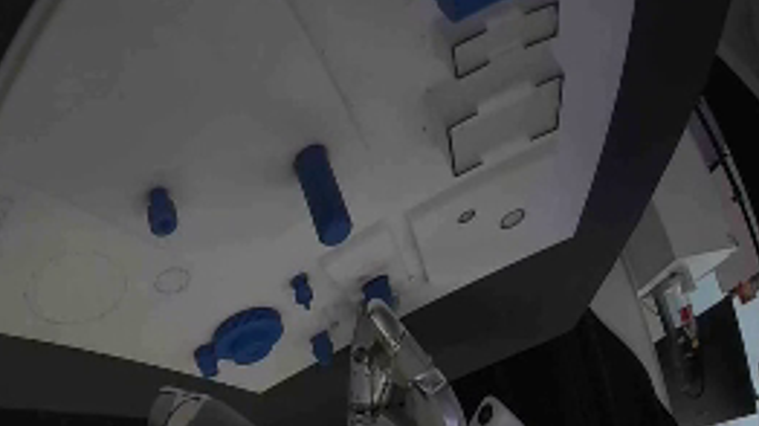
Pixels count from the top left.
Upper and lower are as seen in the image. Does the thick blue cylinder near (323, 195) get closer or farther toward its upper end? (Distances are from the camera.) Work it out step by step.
Ends: upper (305, 147); lower (340, 243)
Axis, lower to upper (right, down, forward): x=-0.36, y=-0.82, z=0.44
Result: farther
